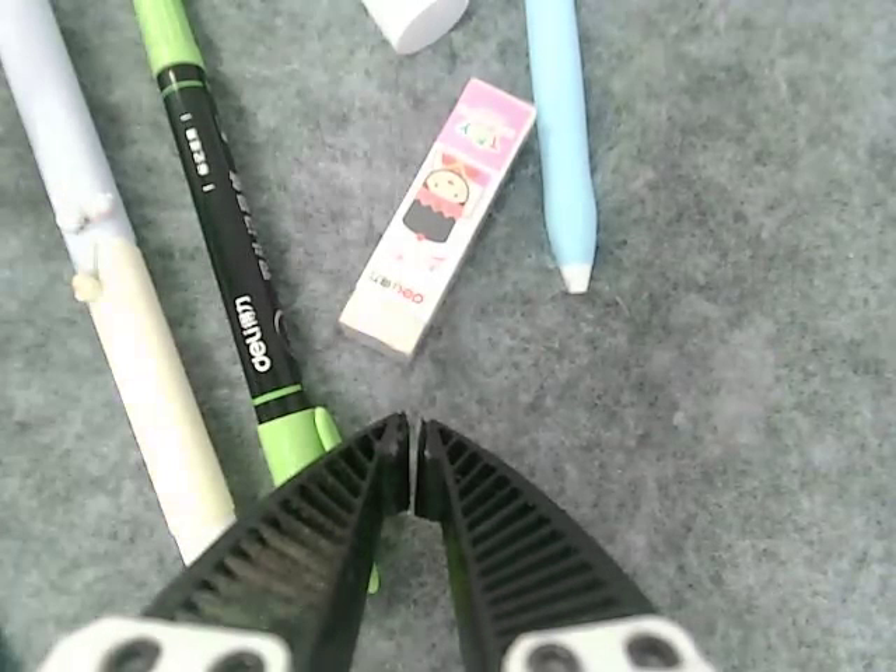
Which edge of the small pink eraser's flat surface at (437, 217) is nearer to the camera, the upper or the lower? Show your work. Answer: Normal (right, down, forward): x=0.08, y=-0.13, z=-0.99
Result: Lower
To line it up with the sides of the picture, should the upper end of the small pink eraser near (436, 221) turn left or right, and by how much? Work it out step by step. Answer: Ends: upper (503, 88); lower (373, 345)
Result: Turn it left by 27 deg
